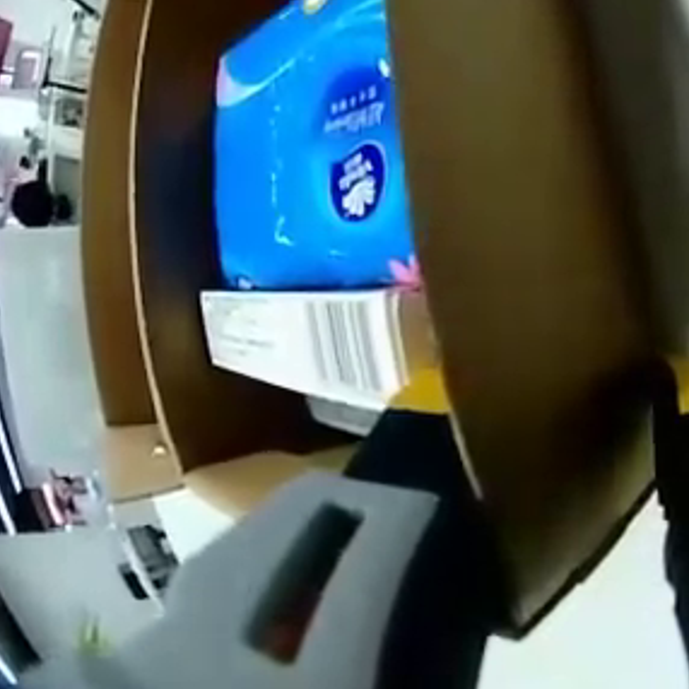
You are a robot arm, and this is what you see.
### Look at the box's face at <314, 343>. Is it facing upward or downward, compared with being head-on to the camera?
Down.

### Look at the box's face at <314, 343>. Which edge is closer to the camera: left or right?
Right.

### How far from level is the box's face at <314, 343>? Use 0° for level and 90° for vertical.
3 degrees.

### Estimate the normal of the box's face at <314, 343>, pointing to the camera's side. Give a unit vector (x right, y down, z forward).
(-0.78, 0.22, -0.58)

